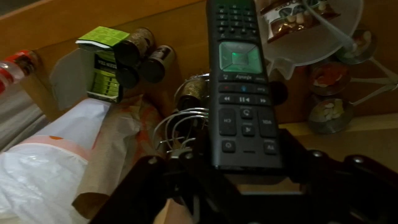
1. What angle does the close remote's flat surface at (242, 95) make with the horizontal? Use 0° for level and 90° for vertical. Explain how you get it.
Normal (right, down, forward): (0.06, -0.54, -0.84)
Up: (-0.19, 0.58, -0.79)
Result: 70 degrees
